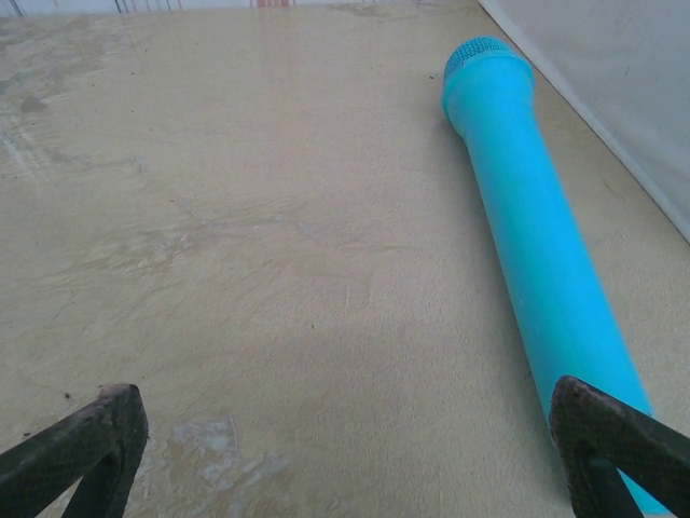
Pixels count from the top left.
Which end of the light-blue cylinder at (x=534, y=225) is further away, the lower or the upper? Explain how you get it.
Ends: upper (x=471, y=39); lower (x=598, y=421)
Axis, lower to upper (right, down, forward): x=-0.02, y=-0.85, z=0.53
Result: the upper end
